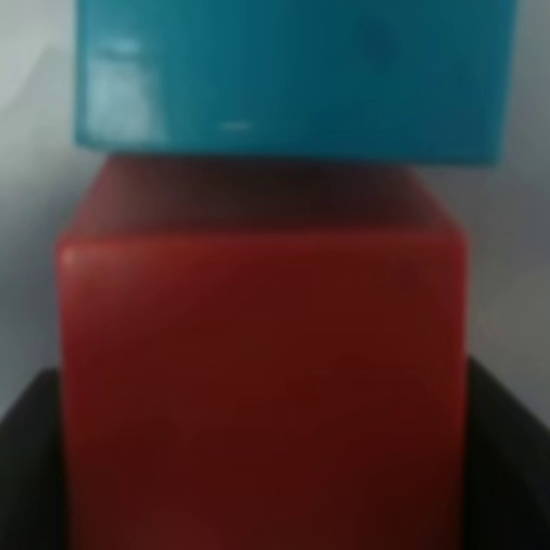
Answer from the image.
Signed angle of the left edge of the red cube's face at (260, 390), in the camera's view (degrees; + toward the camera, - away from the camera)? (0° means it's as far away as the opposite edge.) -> 2
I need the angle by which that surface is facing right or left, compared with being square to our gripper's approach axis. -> left by 1 deg
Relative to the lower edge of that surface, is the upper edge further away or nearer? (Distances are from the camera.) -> nearer
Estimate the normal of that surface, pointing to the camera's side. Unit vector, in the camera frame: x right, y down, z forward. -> [0.05, 0.29, -0.96]
